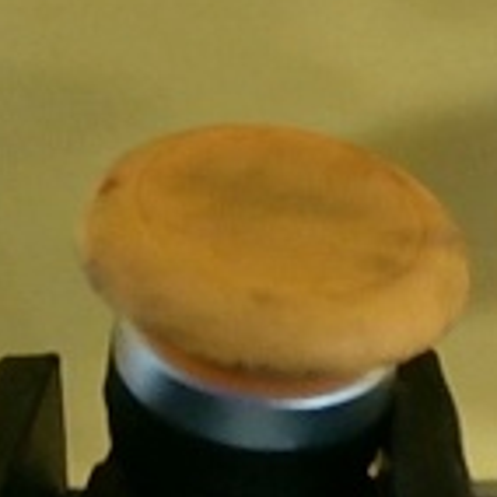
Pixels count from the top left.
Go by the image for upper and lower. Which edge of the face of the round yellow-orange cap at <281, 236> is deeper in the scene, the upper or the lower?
Upper.
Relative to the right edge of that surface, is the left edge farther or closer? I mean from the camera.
Closer.
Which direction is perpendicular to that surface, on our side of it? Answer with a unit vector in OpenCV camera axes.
(0.13, -0.71, -0.69)
